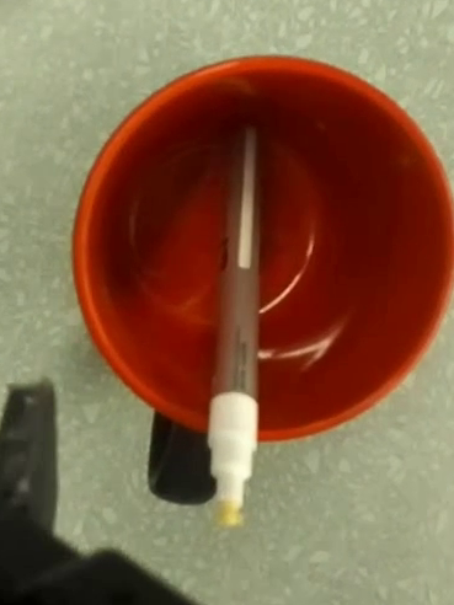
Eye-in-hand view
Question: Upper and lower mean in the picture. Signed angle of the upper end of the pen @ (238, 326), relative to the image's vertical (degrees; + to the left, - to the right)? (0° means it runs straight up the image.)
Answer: -3

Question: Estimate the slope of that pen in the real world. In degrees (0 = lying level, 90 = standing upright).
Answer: 46 degrees

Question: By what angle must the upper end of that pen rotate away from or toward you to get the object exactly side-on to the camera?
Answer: turn it 39 degrees toward me

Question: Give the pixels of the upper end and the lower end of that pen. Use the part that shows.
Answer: (247, 127) and (229, 526)

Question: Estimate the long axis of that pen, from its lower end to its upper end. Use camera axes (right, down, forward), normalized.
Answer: x=0.04, y=-0.78, z=0.62

